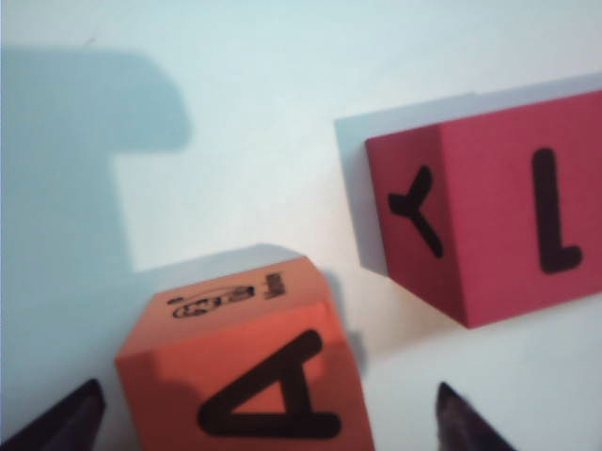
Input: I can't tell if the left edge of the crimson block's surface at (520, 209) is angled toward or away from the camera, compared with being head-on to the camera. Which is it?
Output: toward
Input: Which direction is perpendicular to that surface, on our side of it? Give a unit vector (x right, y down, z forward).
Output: x=0.14, y=0.11, z=-0.98
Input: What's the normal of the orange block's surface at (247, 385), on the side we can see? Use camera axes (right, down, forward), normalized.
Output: x=0.16, y=0.07, z=-0.98
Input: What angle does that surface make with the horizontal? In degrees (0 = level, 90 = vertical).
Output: 3°
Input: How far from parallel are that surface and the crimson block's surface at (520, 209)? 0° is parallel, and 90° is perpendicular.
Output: 3°
